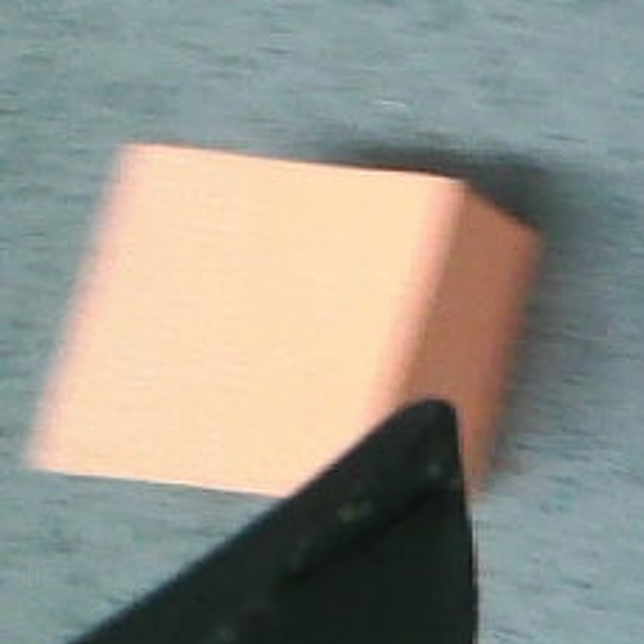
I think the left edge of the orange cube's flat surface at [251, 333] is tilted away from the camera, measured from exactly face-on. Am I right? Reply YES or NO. YES
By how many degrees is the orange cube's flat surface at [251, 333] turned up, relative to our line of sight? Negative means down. 8
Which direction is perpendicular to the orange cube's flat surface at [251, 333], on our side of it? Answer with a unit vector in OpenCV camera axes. x=-0.35, y=-0.13, z=-0.93
